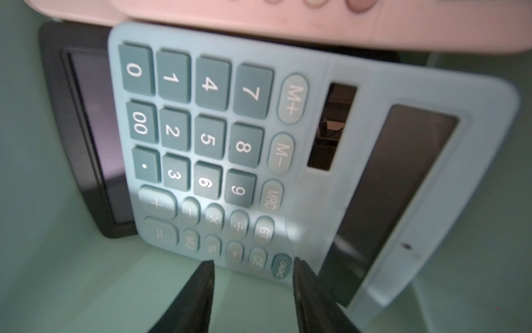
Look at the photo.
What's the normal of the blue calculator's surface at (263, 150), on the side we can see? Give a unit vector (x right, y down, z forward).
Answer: x=-0.16, y=0.41, z=-0.90
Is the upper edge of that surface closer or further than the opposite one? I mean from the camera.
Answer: Closer.
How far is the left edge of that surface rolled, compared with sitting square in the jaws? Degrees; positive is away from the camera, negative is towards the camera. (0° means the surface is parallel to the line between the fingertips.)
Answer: 11
